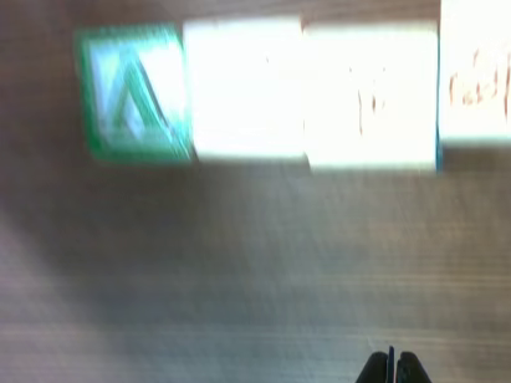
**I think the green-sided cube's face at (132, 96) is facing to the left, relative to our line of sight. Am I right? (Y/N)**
Y

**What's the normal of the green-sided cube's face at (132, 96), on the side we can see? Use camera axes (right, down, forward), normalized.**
x=-0.48, y=0.07, z=-0.87

